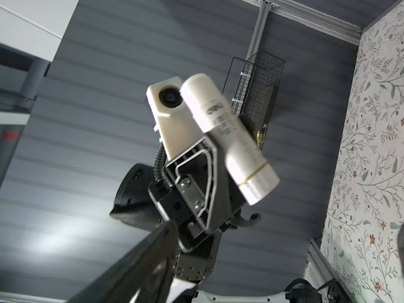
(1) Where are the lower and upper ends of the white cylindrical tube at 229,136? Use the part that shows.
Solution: 266,195 and 191,76
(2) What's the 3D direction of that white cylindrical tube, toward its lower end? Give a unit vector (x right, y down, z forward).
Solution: x=0.54, y=0.83, z=-0.12
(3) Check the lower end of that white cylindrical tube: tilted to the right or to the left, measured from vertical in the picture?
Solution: to the right
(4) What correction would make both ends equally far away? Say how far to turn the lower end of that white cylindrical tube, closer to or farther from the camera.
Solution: turn it 7° farther from the camera
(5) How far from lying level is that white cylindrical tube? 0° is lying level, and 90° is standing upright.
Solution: 49°
